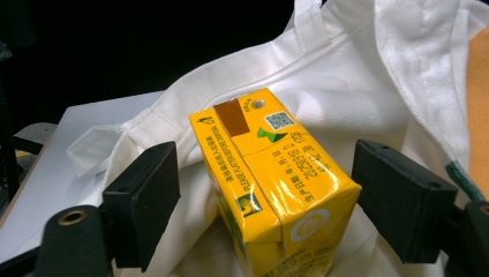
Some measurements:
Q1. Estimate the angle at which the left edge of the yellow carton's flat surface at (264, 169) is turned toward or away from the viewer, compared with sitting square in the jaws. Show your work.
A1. Normal (right, down, forward): x=-0.10, y=-0.69, z=-0.72
Line between the fingertips: x=1.00, y=0.01, z=0.01
Result: Away from the viewer by 7°.

